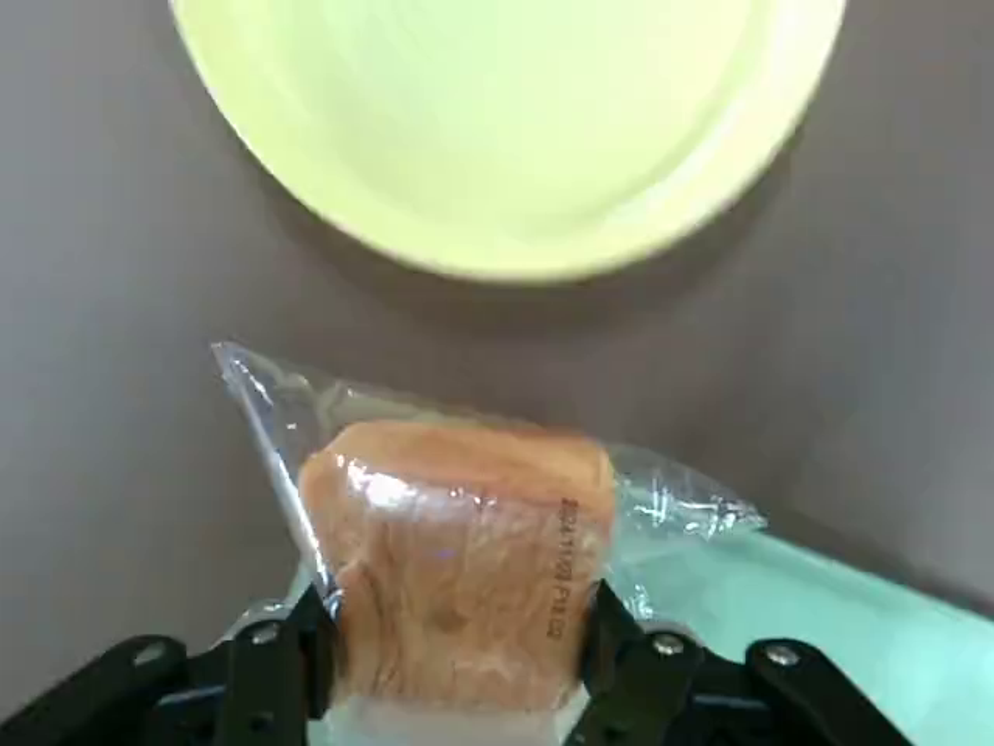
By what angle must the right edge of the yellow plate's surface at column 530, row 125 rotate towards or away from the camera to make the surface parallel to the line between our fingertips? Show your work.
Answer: Normal (right, down, forward): [0.04, 0.08, -1.00]
Line between the fingertips: [1.00, 0.00, -0.02]
Result: Turn it 3° towards the camera.
